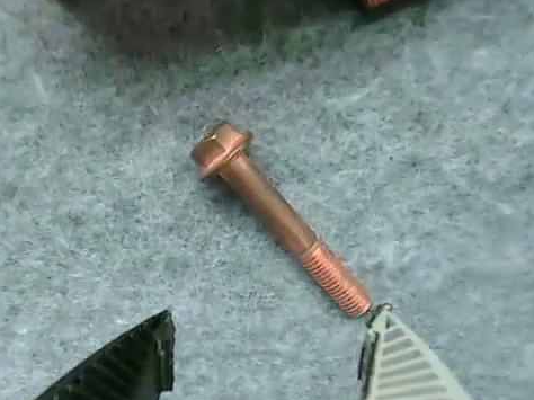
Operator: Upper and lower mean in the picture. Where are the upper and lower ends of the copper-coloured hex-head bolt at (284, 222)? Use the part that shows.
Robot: (205, 137) and (366, 312)
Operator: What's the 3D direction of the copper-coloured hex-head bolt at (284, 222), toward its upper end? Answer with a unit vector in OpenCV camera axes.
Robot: [-0.65, -0.71, -0.26]
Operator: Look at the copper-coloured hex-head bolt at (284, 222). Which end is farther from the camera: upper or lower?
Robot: Lower
